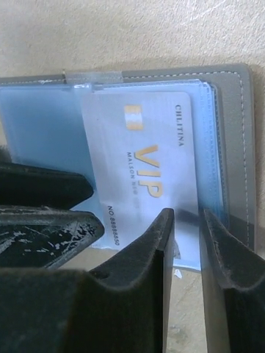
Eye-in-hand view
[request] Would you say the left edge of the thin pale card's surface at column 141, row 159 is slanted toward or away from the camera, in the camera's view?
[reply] away
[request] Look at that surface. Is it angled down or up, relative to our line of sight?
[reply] down
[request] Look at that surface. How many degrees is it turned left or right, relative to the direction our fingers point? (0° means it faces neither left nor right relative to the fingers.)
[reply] left by 24°
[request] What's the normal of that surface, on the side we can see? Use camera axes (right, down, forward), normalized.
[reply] [-0.52, 0.36, -0.78]
